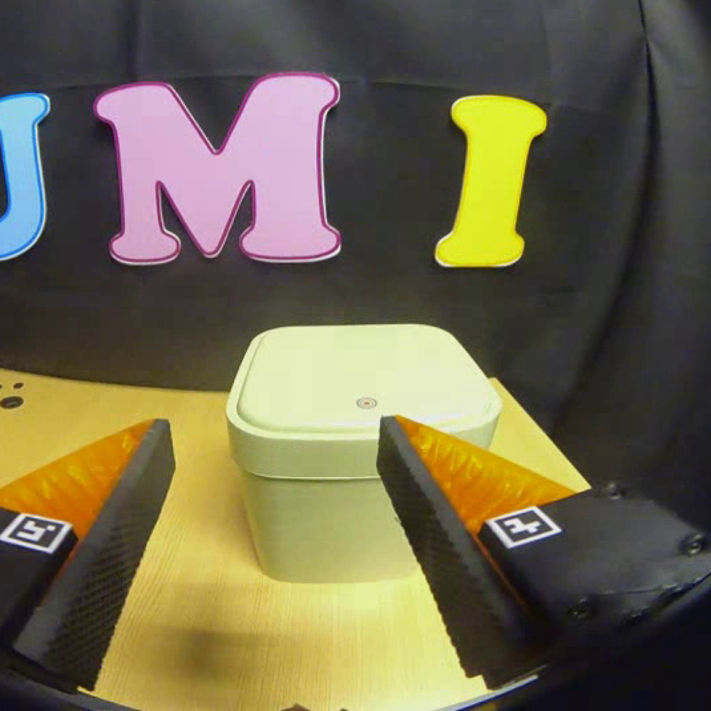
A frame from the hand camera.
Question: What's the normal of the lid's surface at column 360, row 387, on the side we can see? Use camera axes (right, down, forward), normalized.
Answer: [0.03, -0.88, -0.47]

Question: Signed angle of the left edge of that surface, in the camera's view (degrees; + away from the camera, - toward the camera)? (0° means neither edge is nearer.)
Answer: -4

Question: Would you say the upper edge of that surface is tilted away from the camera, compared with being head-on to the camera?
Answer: yes

